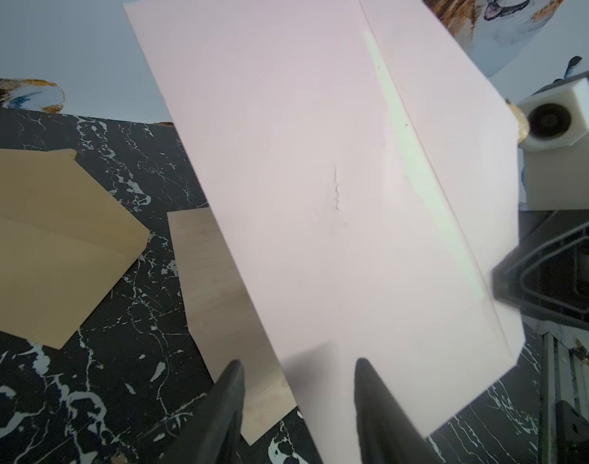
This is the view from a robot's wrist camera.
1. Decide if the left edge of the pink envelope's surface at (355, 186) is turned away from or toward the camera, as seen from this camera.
Toward the camera
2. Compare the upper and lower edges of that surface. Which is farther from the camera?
The upper edge
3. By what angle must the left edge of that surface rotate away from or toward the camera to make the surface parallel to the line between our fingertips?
Turn it 18° away from the camera
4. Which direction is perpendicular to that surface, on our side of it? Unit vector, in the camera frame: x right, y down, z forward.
x=0.29, y=-0.09, z=-0.95
